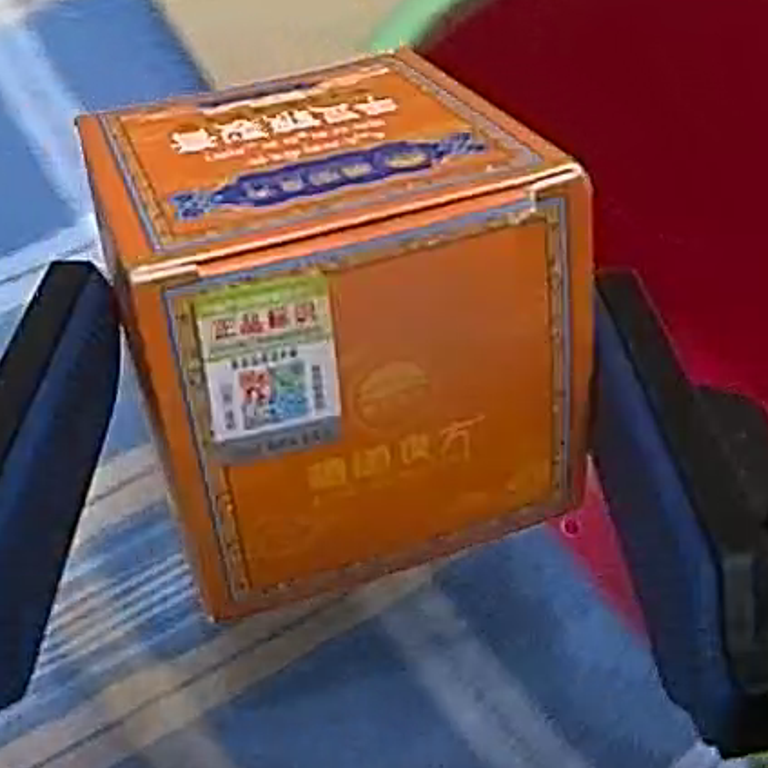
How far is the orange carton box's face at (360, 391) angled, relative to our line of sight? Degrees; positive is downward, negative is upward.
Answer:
29
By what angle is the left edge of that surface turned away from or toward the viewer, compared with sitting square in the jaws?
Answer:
Toward the viewer by 14°
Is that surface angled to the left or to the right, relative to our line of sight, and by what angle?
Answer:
To the right by 17°
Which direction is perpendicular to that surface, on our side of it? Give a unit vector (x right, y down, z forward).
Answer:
(0.28, 0.46, -0.84)
